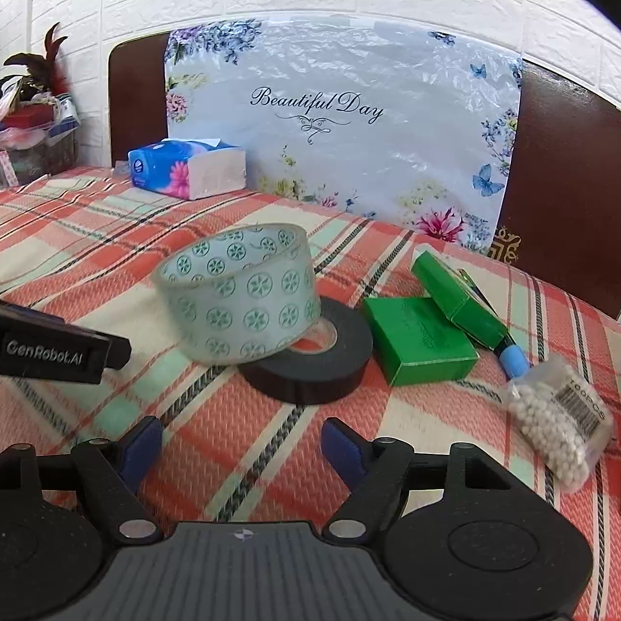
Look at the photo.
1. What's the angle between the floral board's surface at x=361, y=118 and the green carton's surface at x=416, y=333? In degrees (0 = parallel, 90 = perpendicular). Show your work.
Normal (right, down, forward): x=-0.39, y=0.45, z=-0.80
Other normal: x=0.14, y=-0.78, z=-0.61
Result: 85°
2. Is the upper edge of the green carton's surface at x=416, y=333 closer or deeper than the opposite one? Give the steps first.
Normal (right, down, forward): x=0.14, y=-0.78, z=-0.61
Result: Deeper
